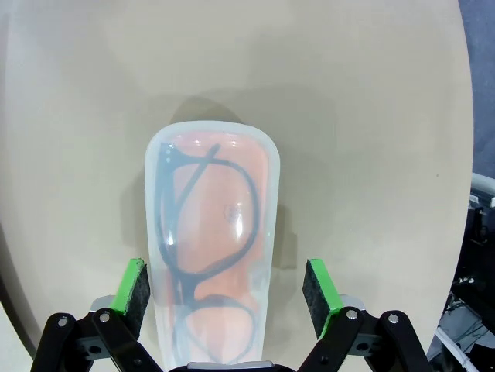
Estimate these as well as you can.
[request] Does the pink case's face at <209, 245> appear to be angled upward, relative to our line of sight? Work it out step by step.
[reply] Normal (right, down, forward): x=0.11, y=0.13, z=-0.99
Result: No.
